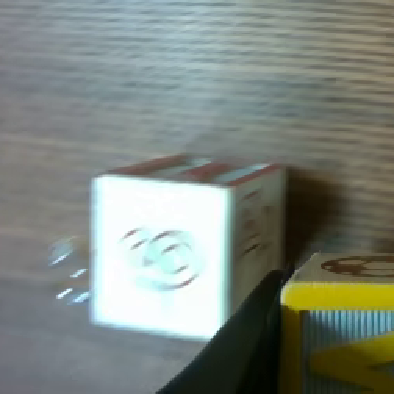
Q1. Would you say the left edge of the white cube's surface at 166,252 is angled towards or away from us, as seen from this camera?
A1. away

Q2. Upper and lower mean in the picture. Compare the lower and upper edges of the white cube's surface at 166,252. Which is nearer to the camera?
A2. upper

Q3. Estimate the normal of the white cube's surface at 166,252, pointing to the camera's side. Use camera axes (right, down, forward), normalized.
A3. [-0.47, 0.21, -0.86]

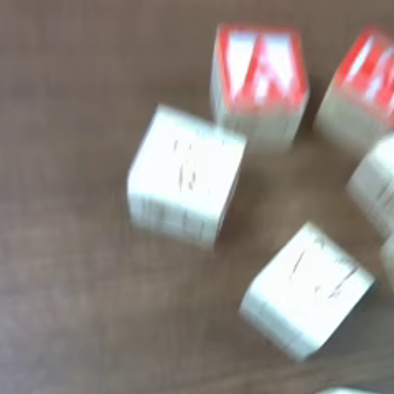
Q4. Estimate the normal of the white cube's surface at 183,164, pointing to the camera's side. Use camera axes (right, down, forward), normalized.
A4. [0.04, -0.28, -0.96]

